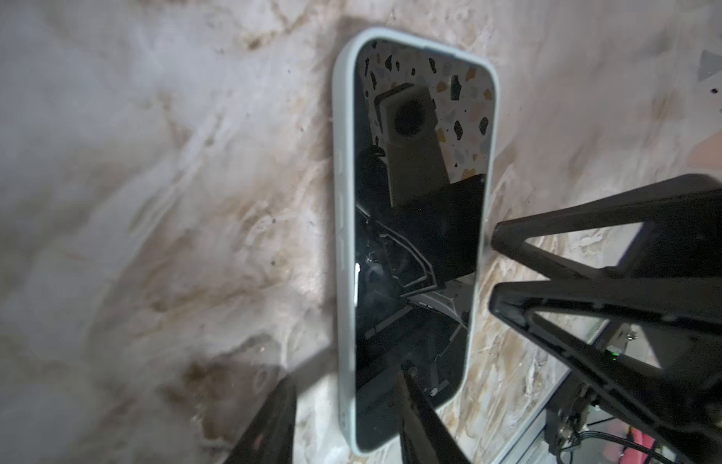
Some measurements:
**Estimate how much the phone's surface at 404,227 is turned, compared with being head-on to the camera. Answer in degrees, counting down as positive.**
12

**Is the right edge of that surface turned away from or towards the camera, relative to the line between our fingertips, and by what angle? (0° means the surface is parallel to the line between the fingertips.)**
Away from the camera by 28°

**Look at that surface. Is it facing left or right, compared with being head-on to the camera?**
Right

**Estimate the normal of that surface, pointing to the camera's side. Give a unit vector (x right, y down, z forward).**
x=0.53, y=0.17, z=-0.83

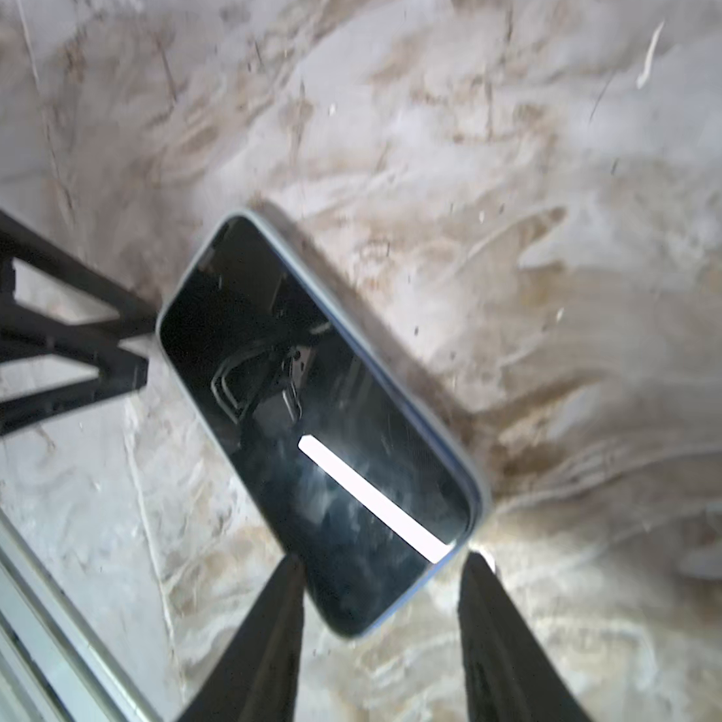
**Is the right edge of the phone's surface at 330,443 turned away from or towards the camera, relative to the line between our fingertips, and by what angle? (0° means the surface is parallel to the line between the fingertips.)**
Towards the camera by 25°

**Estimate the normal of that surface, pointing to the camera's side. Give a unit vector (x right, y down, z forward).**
x=-0.46, y=0.02, z=-0.89

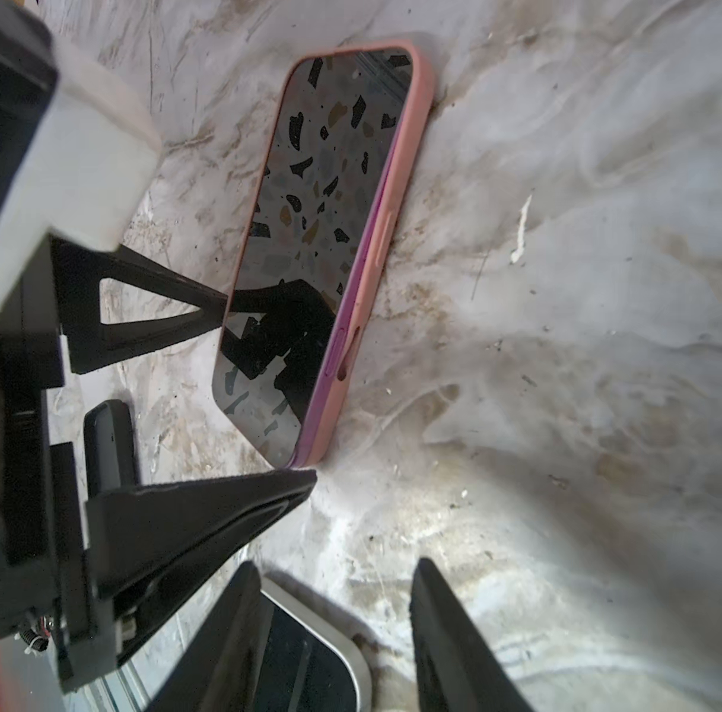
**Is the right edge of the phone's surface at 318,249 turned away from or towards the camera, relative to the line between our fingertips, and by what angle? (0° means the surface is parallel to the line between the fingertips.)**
Towards the camera by 42°

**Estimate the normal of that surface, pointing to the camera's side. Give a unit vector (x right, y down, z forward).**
x=-0.61, y=-0.01, z=-0.79

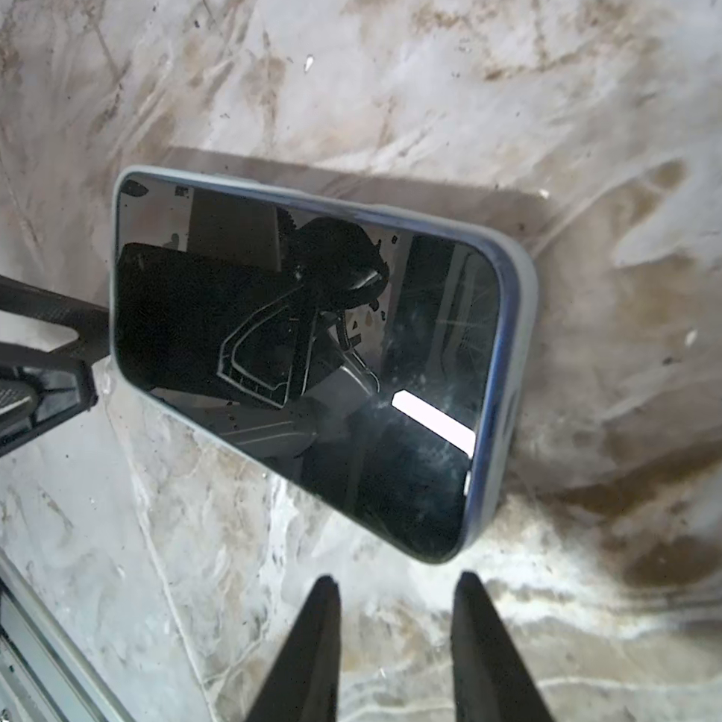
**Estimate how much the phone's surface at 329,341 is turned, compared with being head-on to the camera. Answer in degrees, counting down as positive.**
11

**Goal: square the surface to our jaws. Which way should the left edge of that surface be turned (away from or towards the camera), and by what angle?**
Turn it towards the camera by 33°

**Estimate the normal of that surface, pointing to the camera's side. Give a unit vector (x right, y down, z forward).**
x=-0.59, y=0.18, z=-0.79

